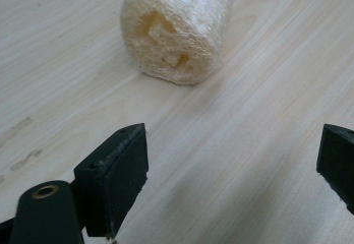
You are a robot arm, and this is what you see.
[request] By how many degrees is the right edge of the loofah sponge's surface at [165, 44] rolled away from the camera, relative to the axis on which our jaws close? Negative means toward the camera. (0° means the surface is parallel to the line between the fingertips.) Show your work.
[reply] Normal (right, down, forward): x=-0.38, y=0.83, z=-0.41
Line between the fingertips: x=0.99, y=0.00, z=-0.16
Result: -18
